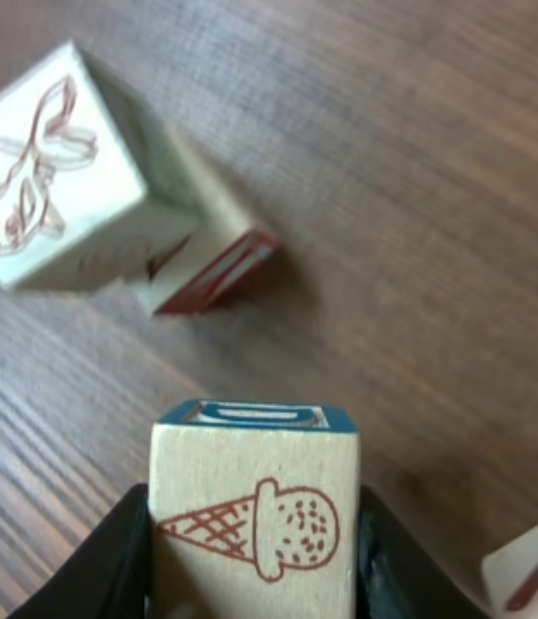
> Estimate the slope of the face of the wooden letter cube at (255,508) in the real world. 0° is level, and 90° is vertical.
11°.
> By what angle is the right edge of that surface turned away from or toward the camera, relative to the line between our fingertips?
Toward the camera by 5°.
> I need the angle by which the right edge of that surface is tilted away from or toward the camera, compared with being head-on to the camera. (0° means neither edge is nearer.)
Toward the camera by 5°.
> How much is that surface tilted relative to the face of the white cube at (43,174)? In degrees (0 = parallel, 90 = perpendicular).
11°.
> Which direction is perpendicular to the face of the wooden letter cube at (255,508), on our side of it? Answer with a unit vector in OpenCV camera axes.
(-0.06, -0.06, -1.00)
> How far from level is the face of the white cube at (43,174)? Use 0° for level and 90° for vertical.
2°.
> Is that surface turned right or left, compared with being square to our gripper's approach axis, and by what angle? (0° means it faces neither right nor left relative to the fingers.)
Left by 15°.
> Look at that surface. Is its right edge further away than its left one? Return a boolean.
False
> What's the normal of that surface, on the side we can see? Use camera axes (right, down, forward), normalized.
(-0.23, 0.03, -0.97)
